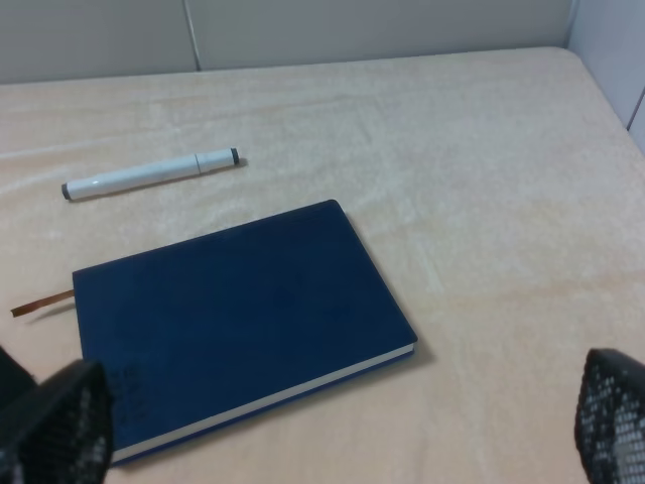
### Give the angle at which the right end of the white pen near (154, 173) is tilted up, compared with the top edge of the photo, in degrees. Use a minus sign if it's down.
12

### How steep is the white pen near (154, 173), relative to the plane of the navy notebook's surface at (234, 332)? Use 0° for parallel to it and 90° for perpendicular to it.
0°

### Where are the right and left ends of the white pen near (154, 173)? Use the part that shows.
(238, 155) and (62, 193)

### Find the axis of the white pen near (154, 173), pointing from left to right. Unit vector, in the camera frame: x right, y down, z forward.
x=0.95, y=-0.24, z=0.18

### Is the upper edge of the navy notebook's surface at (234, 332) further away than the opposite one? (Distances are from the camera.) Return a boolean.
true

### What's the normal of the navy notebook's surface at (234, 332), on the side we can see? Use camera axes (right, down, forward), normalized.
x=-0.03, y=-0.67, z=-0.74

